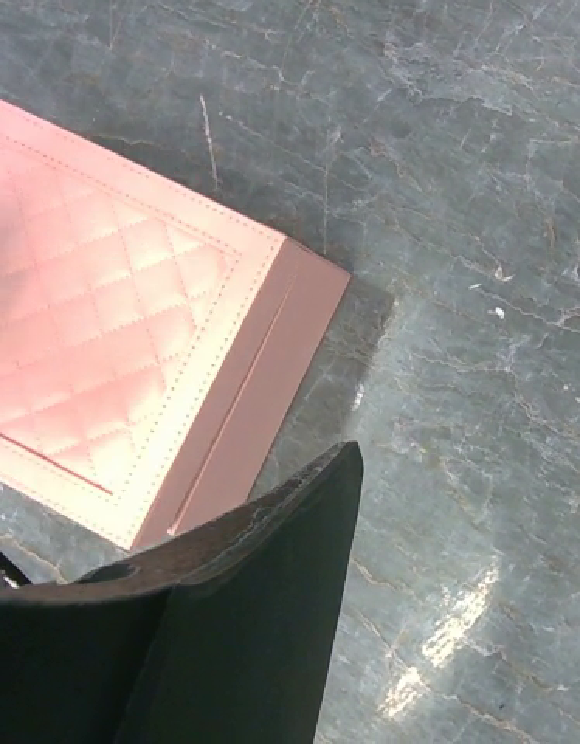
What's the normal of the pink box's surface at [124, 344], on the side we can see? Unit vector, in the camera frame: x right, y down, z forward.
x=-0.39, y=-0.05, z=-0.92
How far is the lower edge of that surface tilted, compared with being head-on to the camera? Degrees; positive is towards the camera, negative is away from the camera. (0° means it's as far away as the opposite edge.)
6
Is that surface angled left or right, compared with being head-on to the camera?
Left
